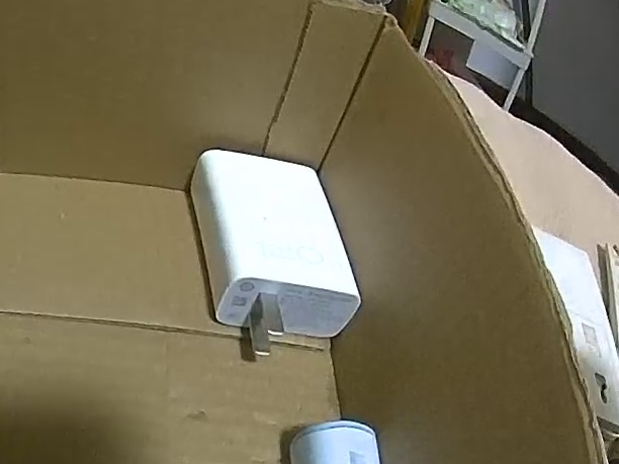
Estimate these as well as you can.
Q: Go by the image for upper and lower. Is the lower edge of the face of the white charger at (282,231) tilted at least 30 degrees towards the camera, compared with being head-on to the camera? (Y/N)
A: Y
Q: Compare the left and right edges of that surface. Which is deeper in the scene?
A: the right edge
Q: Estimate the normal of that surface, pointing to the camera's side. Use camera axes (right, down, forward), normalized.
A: x=0.37, y=-0.66, z=-0.66
